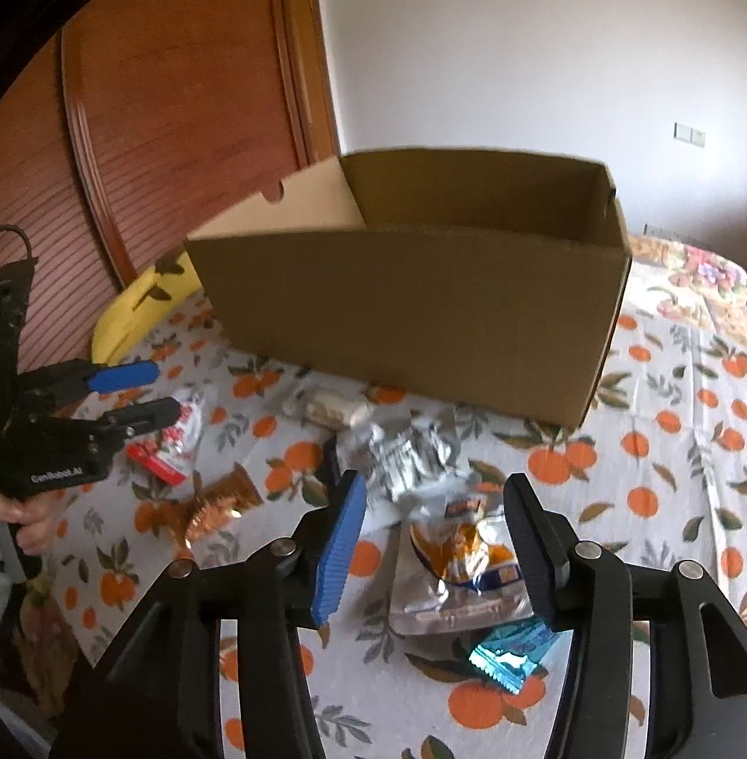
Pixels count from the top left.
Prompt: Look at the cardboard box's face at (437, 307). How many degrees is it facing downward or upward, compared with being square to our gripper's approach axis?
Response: 36° down

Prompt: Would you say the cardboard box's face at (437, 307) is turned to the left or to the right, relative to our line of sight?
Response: left

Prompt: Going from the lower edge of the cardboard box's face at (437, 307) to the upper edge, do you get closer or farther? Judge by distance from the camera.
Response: closer

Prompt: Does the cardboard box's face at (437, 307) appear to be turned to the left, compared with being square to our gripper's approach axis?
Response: yes

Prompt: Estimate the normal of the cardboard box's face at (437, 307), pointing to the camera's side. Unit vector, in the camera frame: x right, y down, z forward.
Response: x=-0.44, y=0.72, z=-0.54

